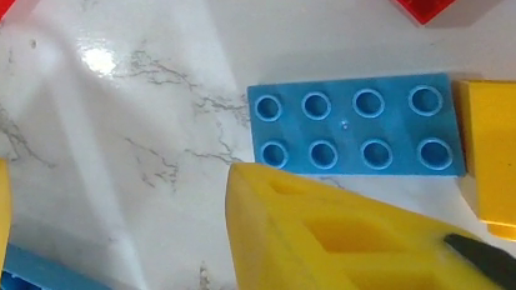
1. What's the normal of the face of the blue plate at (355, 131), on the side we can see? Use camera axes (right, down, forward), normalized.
(-0.18, 0.13, -0.97)
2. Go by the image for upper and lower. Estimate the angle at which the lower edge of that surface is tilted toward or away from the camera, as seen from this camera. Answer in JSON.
{"direction": "away", "degrees": 6}
